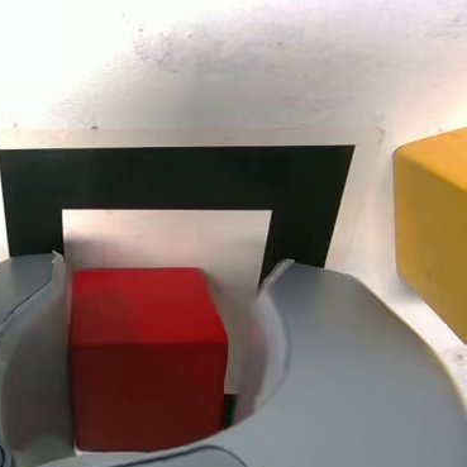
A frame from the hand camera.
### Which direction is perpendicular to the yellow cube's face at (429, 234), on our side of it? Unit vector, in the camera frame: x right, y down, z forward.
[-0.97, 0.21, -0.09]

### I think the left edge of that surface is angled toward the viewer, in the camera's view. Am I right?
no

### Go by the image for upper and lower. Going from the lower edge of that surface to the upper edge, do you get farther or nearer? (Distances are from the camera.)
nearer

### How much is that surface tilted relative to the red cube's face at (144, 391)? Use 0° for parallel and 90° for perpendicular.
84°

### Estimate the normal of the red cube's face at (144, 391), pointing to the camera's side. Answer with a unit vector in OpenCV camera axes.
[0.25, 0.27, -0.93]

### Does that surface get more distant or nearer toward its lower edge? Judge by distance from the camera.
more distant

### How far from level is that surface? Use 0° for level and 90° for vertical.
9°

